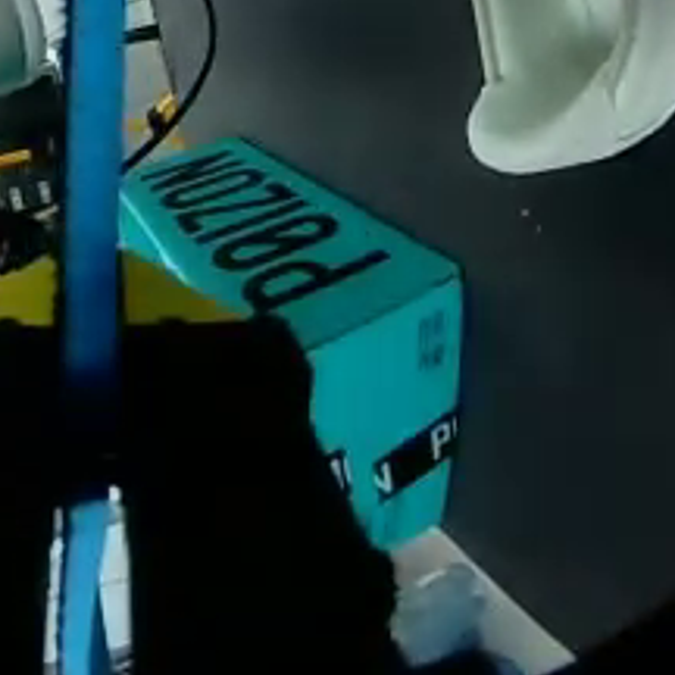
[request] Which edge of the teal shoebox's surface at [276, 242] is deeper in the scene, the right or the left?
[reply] the left edge
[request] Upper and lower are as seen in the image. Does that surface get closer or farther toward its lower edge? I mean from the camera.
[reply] closer
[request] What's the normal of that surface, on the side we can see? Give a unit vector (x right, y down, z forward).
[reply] (-0.08, -0.78, -0.61)
